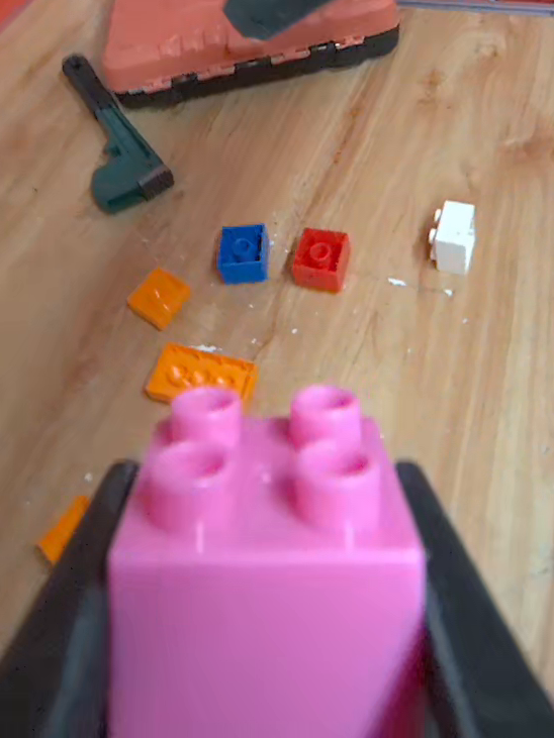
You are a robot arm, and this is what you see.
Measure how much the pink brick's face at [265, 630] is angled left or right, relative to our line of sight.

left by 2 deg

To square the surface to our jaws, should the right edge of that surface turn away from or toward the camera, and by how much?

turn it away from the camera by 1 deg

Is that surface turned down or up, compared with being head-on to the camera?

down

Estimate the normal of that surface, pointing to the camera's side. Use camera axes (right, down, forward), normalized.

(-0.01, 0.45, -0.89)

